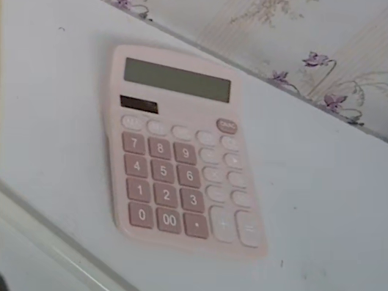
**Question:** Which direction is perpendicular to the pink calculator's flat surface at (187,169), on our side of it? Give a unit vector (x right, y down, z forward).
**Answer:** (0.55, -0.37, -0.75)

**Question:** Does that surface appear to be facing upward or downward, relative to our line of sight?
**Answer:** Up

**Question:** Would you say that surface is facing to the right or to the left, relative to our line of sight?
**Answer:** Right

